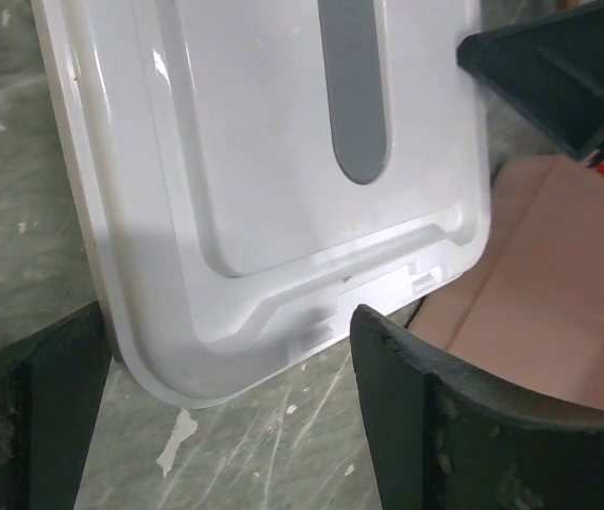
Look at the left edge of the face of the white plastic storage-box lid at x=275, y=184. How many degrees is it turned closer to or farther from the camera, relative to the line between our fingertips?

closer to the camera by 38 deg

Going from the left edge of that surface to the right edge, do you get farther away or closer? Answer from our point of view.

farther away

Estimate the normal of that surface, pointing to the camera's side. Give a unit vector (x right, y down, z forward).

x=0.69, y=0.05, z=-0.72

